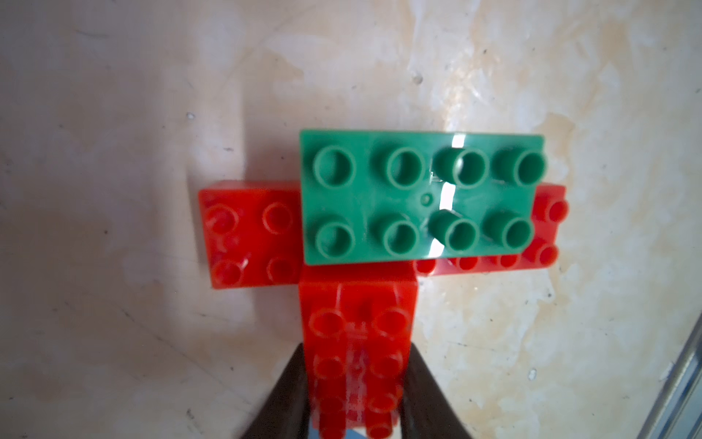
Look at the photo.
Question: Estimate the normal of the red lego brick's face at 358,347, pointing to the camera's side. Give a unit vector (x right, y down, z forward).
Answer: (0.06, 0.33, -0.94)

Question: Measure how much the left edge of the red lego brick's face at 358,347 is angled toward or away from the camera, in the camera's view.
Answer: 7° toward

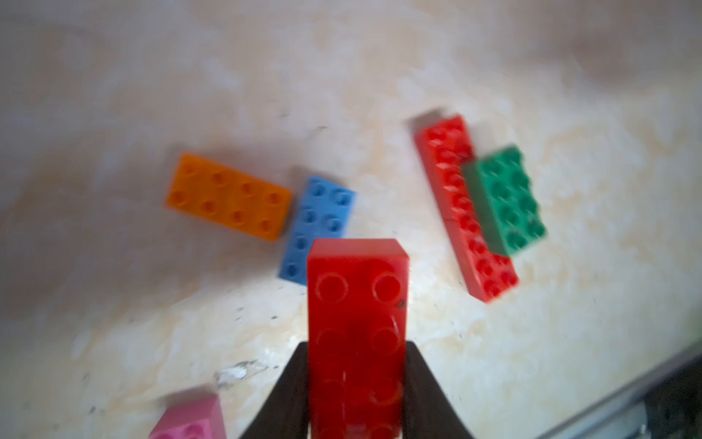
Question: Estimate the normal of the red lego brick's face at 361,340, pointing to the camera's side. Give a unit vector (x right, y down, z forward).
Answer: (0.05, 0.10, -0.99)

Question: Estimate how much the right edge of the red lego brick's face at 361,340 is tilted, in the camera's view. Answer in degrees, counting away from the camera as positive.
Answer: 6

